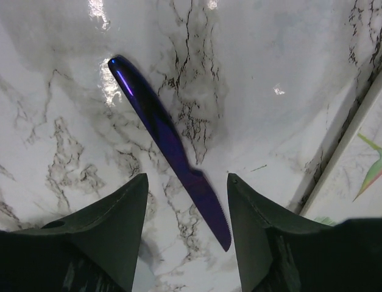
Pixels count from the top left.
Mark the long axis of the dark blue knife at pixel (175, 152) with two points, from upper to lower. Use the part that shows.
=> (117, 55) and (232, 247)
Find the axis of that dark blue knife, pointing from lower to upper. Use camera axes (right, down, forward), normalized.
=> (-0.39, -0.72, -0.57)
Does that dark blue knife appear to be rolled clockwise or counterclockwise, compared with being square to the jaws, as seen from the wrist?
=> CCW
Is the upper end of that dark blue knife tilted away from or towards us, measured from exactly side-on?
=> Towards
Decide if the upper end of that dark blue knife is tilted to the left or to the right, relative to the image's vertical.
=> Left
